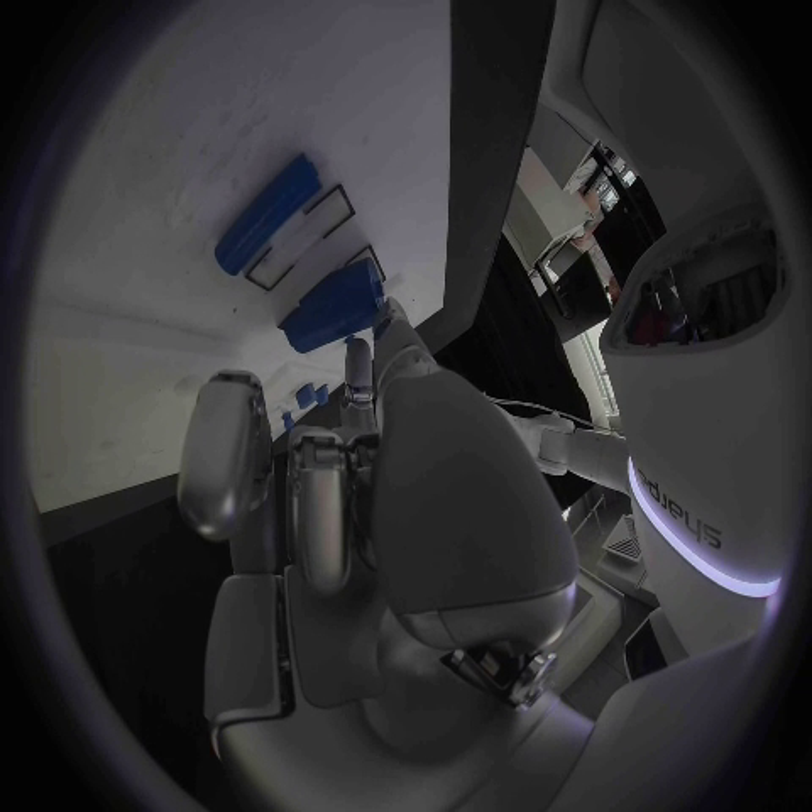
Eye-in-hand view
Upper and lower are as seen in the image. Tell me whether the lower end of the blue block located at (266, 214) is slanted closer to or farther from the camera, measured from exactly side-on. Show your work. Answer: Ends: lower (224, 269); upper (314, 166)
Axis, upper to lower (right, down, forward): [-0.84, 0.53, 0.14]
Result: Farther.
